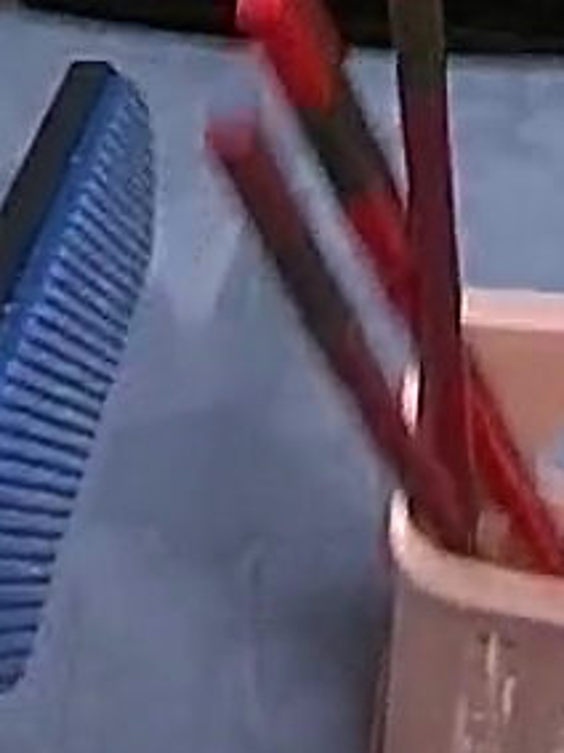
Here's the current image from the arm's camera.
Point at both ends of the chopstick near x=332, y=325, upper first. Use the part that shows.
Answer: x=221, y=112 and x=449, y=535
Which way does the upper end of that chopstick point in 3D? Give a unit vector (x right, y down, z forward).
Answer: (-0.36, -0.64, -0.68)
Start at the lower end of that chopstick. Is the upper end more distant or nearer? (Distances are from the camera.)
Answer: nearer
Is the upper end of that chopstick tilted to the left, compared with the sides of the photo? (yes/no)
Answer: yes
